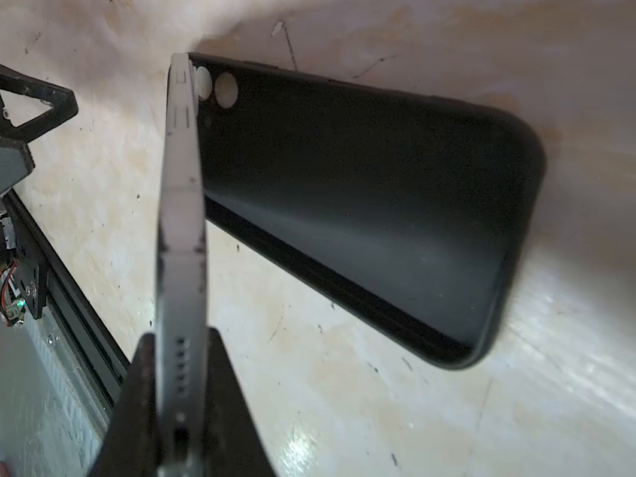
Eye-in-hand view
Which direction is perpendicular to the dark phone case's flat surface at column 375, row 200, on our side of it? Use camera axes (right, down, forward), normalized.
[-0.55, 0.30, -0.78]
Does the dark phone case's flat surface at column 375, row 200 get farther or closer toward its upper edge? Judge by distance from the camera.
closer
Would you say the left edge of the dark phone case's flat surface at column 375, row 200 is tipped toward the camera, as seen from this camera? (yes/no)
no
